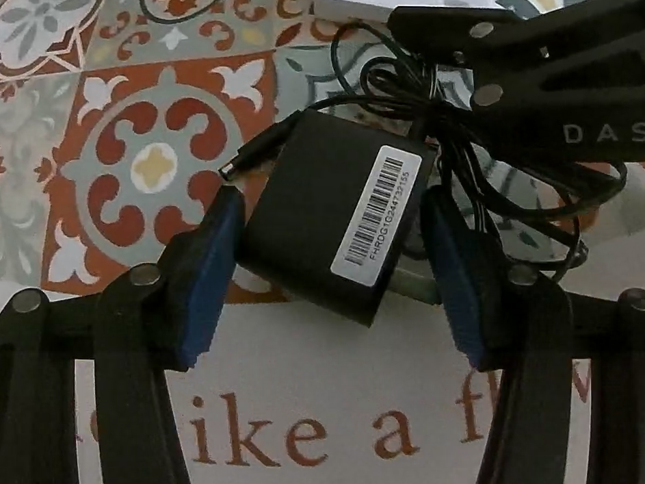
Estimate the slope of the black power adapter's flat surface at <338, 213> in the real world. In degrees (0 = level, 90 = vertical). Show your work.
Normal (right, down, forward): x=-0.14, y=-0.21, z=-0.97
Up: x=-0.03, y=-0.24, z=-0.97
Result: 7°

